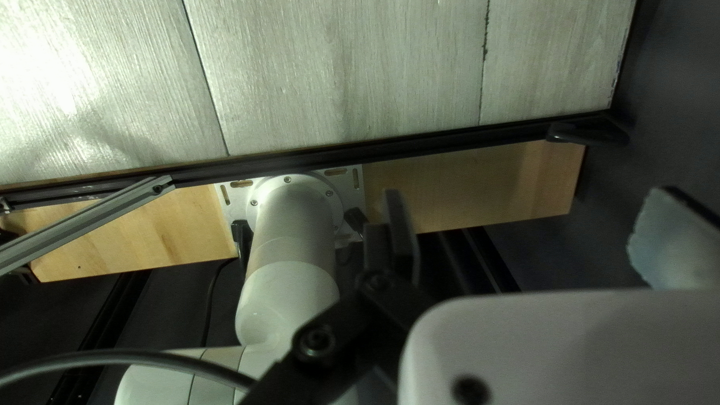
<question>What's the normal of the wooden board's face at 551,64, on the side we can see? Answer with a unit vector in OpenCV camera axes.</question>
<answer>x=0.09, y=0.56, z=-0.82</answer>
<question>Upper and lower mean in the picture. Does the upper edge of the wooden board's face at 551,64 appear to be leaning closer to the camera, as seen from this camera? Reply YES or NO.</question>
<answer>YES</answer>
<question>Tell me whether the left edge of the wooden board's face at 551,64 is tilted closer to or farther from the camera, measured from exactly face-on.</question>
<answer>Closer</answer>
